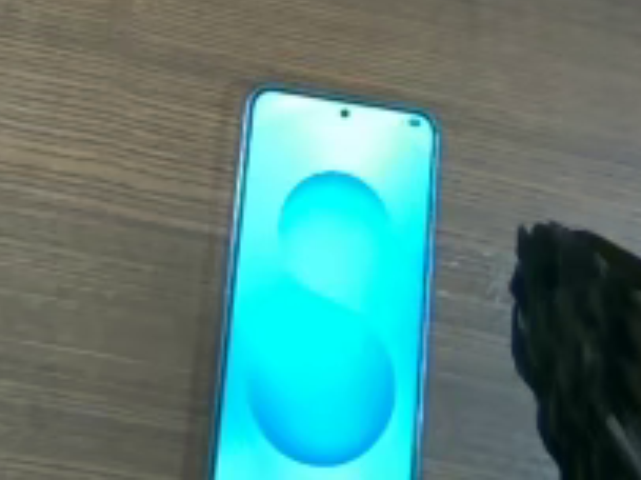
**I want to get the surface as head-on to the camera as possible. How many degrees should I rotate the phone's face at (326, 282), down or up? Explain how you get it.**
Normal (right, down, forward): (0.32, 0.08, -0.94)
Result: turn it up by 7 degrees

